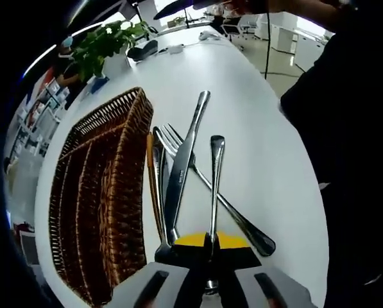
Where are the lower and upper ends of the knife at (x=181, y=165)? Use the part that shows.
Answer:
(x=164, y=242) and (x=206, y=90)
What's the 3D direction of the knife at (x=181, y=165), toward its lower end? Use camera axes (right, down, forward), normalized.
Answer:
[-0.23, 0.85, -0.46]
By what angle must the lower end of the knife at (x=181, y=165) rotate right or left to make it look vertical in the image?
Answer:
turn it 16° right
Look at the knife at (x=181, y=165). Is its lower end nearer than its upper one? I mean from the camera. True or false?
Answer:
true
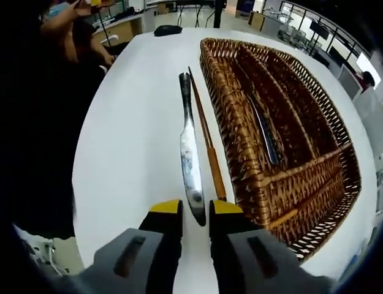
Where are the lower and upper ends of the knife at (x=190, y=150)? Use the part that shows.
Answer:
(x=197, y=226) and (x=184, y=73)
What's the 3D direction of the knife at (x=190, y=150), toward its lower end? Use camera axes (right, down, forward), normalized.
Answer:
[0.08, 0.91, -0.40]
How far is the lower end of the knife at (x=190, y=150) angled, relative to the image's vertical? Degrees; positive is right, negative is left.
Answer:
5
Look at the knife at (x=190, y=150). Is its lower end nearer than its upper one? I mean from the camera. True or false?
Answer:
true
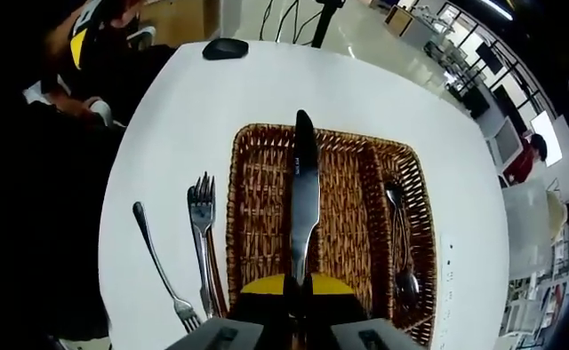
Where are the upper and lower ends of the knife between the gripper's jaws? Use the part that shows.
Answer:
(x=308, y=110) and (x=298, y=285)
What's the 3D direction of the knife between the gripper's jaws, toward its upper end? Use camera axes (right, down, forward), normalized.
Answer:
[0.09, -0.90, 0.42]
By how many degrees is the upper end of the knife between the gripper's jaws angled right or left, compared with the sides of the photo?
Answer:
3° right
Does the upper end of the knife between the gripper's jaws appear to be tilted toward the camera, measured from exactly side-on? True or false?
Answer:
false
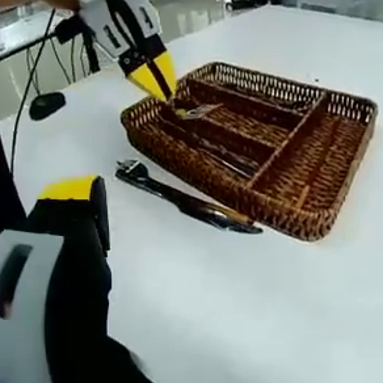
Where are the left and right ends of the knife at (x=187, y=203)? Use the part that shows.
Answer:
(x=116, y=165) and (x=261, y=232)
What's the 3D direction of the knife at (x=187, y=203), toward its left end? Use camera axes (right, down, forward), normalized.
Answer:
[-0.82, -0.36, 0.44]
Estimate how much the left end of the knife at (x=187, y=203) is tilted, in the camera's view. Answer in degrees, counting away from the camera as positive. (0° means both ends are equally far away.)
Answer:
28
